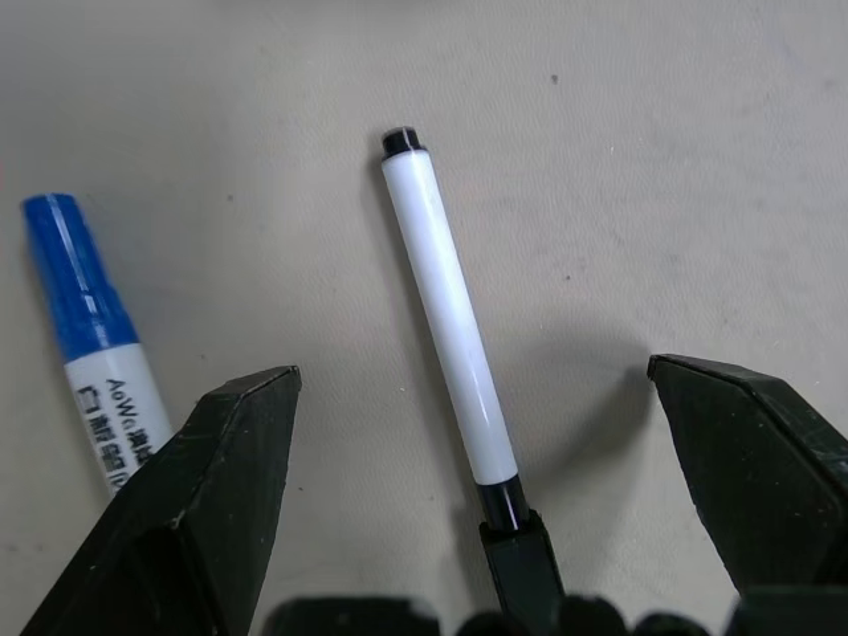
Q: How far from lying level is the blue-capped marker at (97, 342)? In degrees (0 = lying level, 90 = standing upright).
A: 4°
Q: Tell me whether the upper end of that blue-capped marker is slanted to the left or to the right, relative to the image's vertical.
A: to the left
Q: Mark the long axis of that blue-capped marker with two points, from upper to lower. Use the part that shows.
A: (43, 194) and (147, 479)
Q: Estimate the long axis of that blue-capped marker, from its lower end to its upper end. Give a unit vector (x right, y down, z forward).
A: (-0.36, -0.93, 0.03)
